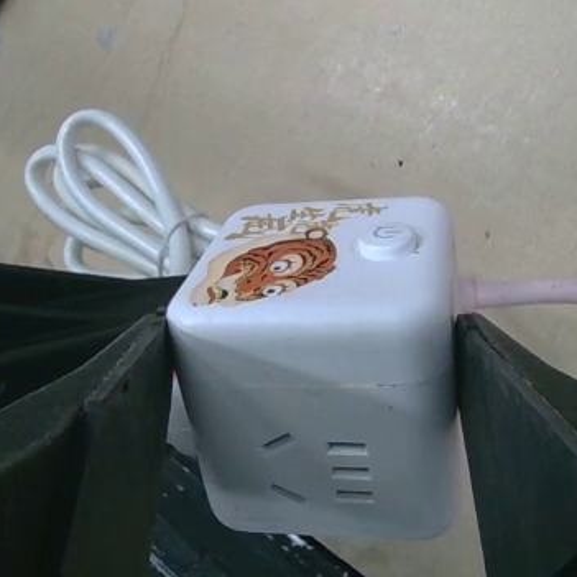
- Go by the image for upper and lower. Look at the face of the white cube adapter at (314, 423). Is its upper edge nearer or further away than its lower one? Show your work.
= Normal (right, down, forward): x=-0.20, y=0.53, z=-0.83
Result: Nearer
